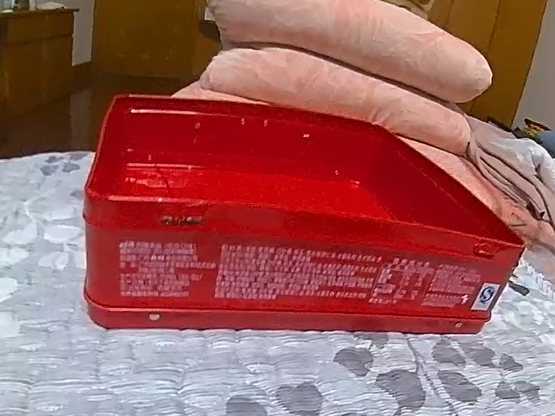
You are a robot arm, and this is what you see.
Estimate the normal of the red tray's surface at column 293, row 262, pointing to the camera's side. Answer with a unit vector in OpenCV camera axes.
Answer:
x=0.25, y=0.43, z=-0.87
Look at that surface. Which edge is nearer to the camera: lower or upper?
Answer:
the upper edge
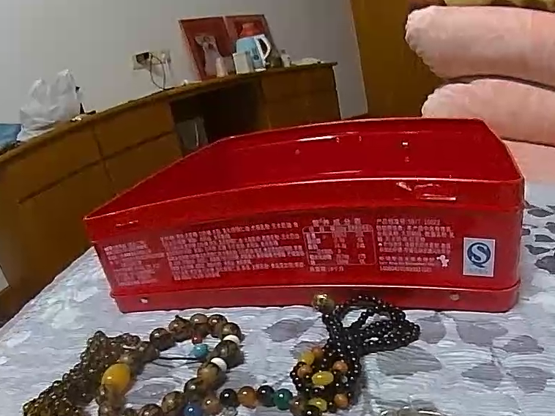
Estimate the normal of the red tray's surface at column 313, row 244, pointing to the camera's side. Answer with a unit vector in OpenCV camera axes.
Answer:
x=-0.31, y=0.32, z=-0.90
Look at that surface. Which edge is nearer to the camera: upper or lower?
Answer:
the upper edge
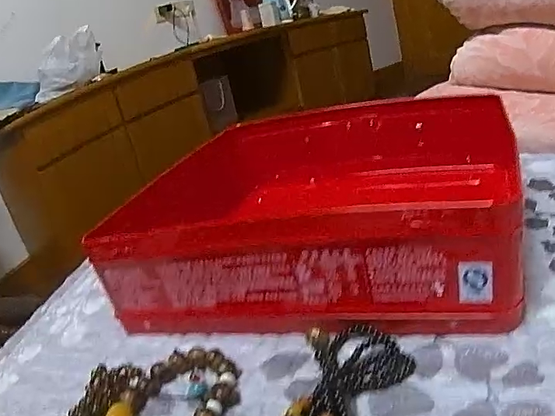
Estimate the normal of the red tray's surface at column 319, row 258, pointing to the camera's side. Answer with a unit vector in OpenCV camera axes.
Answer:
x=-0.35, y=0.42, z=-0.84
